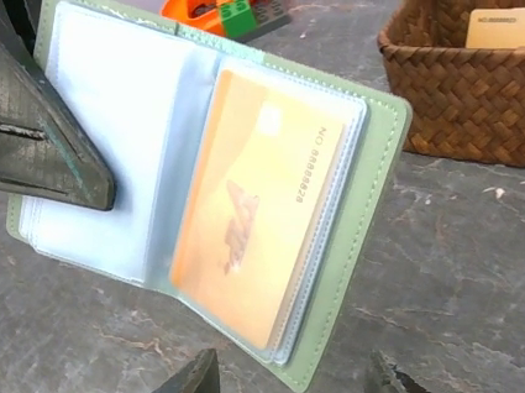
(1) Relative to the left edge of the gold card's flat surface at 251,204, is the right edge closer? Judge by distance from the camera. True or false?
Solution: true
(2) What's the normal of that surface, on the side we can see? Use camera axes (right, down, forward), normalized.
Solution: [-0.64, -0.01, -0.77]
